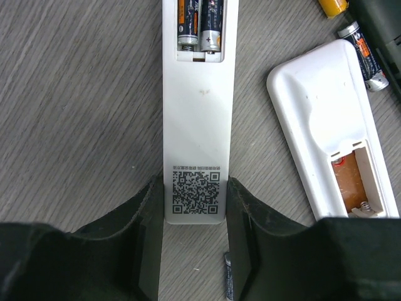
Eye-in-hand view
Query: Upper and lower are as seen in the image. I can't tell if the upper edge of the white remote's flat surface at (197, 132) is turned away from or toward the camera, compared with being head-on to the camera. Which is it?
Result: Toward the camera.
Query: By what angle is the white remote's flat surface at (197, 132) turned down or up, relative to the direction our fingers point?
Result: 37 deg up.
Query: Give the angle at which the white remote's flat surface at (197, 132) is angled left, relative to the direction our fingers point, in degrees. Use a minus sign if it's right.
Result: -3
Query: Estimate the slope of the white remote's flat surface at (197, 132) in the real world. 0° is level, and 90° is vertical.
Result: 3 deg.
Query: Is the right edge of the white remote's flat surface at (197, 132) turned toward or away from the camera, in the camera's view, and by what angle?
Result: 2 deg away from the camera.
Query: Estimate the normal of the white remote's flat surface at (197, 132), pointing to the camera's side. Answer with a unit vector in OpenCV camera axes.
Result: [0.05, 0.22, -0.97]
